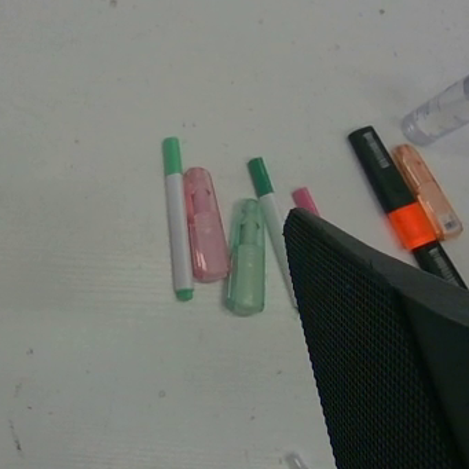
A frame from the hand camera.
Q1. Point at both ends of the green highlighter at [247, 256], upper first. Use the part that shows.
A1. [249, 199] and [244, 315]

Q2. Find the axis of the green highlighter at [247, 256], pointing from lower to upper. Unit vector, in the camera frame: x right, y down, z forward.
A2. x=0.05, y=-0.94, z=0.33

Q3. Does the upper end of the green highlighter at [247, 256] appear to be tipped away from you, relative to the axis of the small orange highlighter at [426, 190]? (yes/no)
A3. yes

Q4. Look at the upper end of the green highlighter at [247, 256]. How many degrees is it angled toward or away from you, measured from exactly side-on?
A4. 17 degrees away

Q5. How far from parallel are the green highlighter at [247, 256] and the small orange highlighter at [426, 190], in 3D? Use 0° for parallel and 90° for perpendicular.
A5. 28 degrees

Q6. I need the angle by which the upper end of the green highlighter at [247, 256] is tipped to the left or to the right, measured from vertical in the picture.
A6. 2 degrees right

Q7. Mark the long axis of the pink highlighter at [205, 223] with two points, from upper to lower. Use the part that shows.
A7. [195, 167] and [215, 281]

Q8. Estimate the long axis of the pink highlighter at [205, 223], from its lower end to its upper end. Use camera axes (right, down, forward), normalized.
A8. x=-0.18, y=-0.96, z=0.24

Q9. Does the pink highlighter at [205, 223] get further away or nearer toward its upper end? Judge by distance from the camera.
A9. further away

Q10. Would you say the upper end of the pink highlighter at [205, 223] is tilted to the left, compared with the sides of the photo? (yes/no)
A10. yes

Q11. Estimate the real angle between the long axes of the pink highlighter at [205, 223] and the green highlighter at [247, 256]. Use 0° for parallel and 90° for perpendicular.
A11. 14 degrees

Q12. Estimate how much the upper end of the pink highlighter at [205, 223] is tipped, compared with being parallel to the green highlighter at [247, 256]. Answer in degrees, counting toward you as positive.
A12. 5

